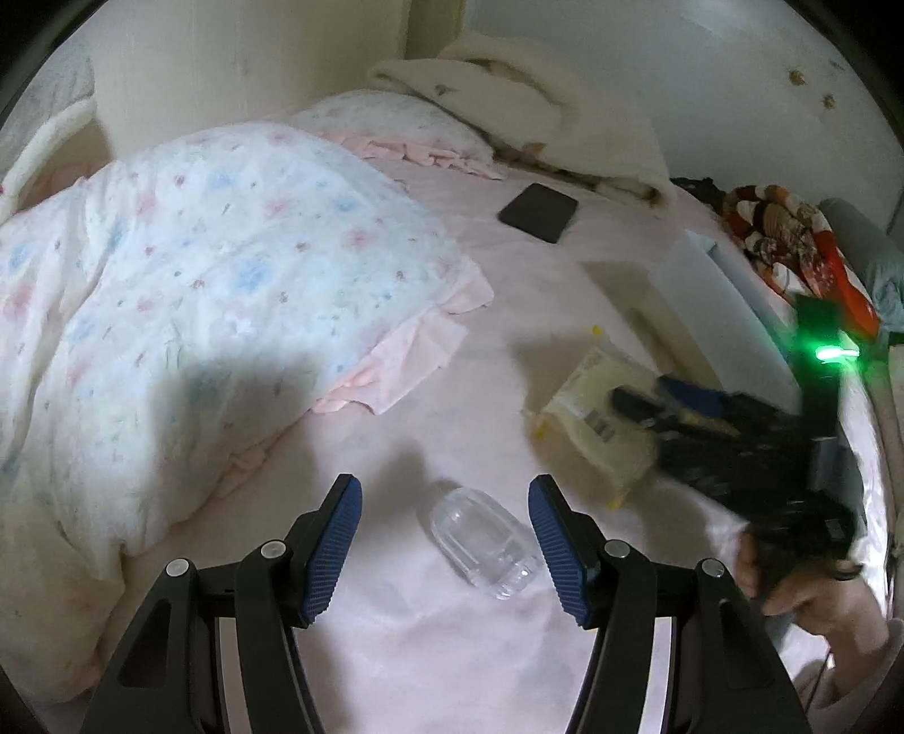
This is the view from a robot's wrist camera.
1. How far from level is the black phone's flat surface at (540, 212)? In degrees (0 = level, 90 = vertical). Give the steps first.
Normal (right, down, forward): x=0.14, y=-0.57, z=-0.81
Up: x=0.14, y=-0.60, z=-0.79
Result: 2°
